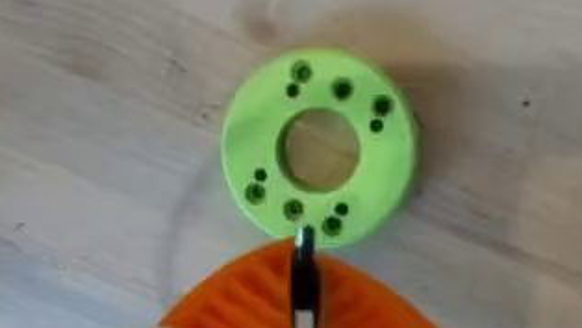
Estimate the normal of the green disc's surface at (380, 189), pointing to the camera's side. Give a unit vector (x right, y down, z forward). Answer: [-0.11, 0.07, -0.99]
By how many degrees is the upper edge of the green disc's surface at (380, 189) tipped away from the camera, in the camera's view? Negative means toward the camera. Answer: -6
